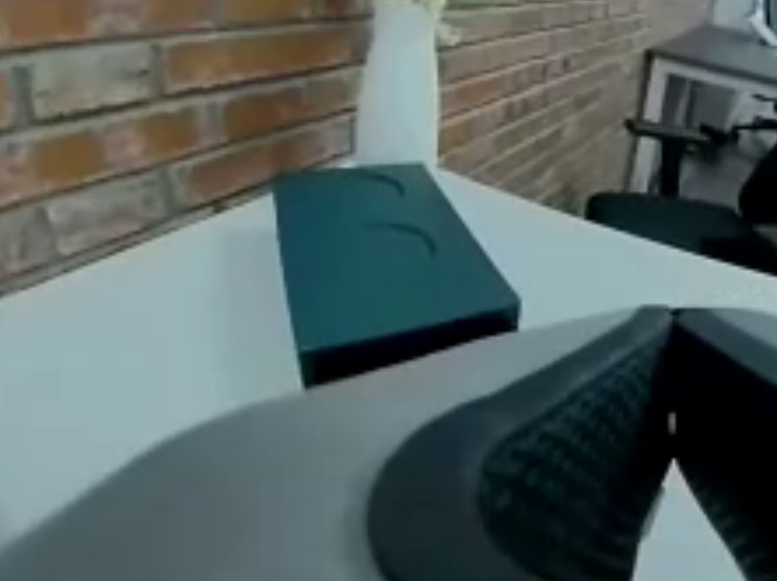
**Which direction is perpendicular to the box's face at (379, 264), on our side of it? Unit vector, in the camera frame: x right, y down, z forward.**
x=-0.02, y=-0.79, z=-0.62

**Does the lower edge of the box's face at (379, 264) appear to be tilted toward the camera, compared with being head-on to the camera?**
yep

